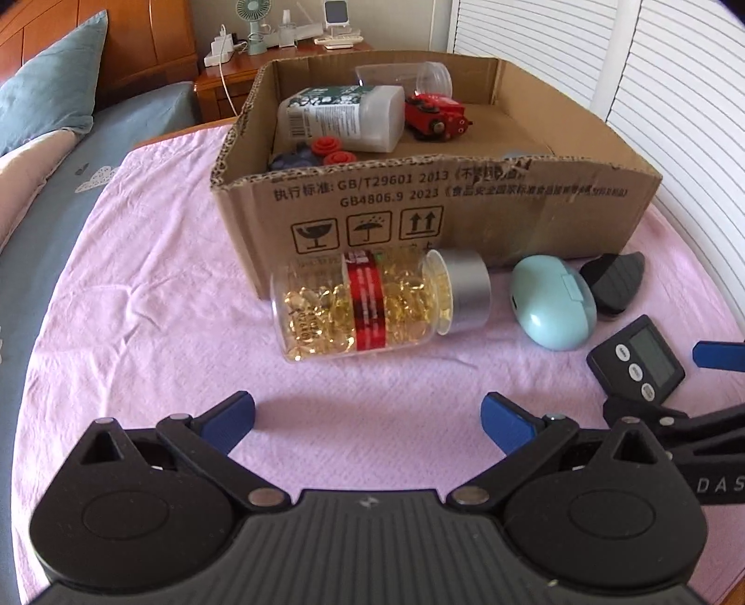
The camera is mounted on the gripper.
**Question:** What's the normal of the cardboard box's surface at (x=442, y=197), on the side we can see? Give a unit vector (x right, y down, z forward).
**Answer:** x=0.18, y=0.78, z=-0.59

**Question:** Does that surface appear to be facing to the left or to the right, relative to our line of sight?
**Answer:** to the right

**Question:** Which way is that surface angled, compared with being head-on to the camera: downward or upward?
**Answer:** downward

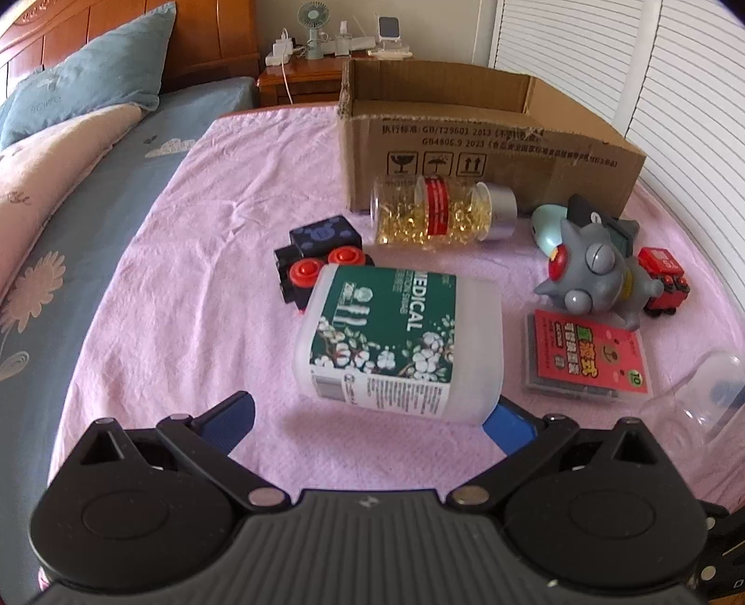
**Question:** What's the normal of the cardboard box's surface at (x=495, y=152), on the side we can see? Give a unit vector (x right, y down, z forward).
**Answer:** x=0.07, y=0.77, z=-0.64

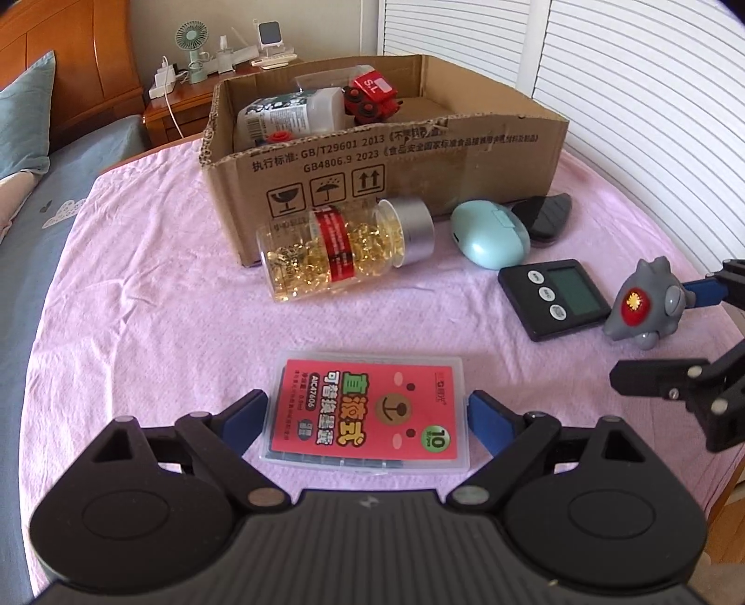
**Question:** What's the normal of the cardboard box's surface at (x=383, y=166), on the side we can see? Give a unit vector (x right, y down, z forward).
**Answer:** x=0.36, y=0.72, z=-0.59

